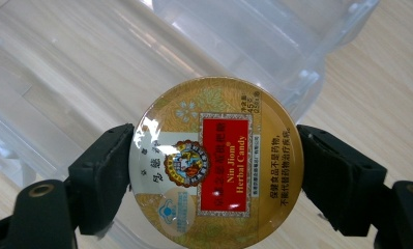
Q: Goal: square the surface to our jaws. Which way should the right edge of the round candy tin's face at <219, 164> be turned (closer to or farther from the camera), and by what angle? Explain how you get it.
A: Normal (right, down, forward): x=0.08, y=-0.06, z=-1.00
Line between the fingertips: x=1.00, y=0.01, z=0.06
Result: Turn it closer to the camera by 1 degree
